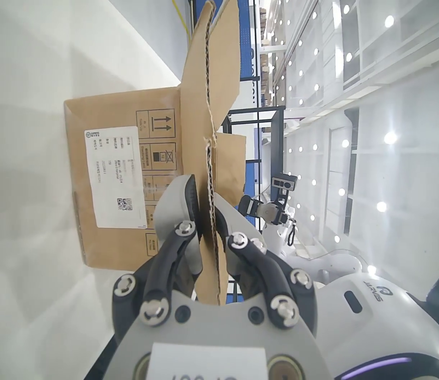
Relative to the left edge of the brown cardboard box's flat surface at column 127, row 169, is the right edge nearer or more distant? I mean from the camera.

nearer

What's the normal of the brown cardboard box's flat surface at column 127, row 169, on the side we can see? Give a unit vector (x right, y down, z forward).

(-0.09, 0.16, -0.98)

